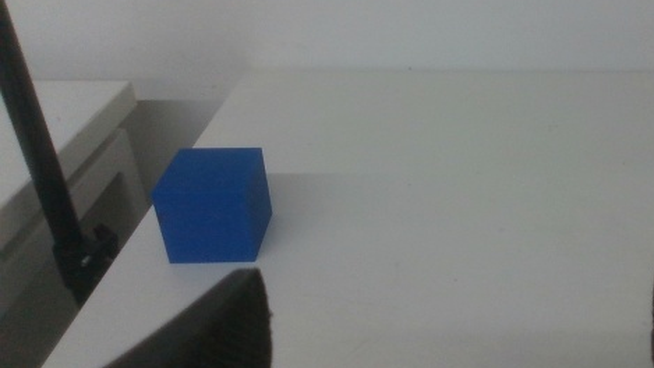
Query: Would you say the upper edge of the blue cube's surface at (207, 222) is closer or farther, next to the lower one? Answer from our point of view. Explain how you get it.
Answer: Normal (right, down, forward): (-0.11, 0.58, -0.81)
Result: Closer.
